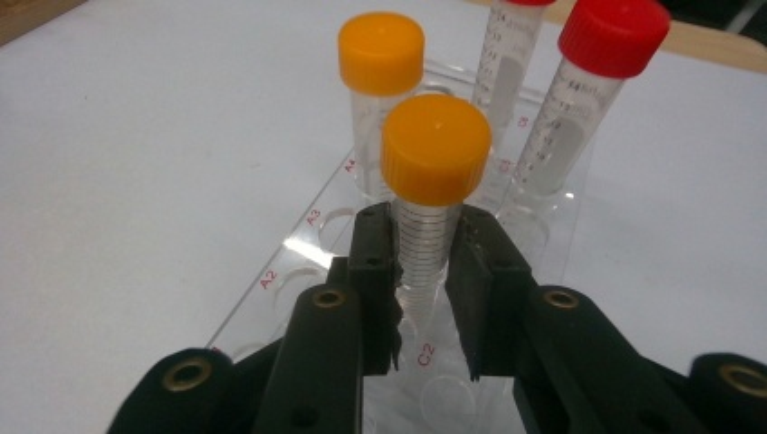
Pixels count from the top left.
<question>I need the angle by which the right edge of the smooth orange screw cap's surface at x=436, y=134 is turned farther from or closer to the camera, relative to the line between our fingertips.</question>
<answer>0 degrees.</answer>
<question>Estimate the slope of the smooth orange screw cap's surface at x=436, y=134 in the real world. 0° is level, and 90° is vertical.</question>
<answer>5 degrees.</answer>
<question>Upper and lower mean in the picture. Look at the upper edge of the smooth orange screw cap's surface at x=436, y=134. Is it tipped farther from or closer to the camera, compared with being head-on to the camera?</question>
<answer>Farther.</answer>
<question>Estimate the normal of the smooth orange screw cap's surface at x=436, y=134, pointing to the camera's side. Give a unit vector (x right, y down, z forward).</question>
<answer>[0.02, -0.50, -0.87]</answer>
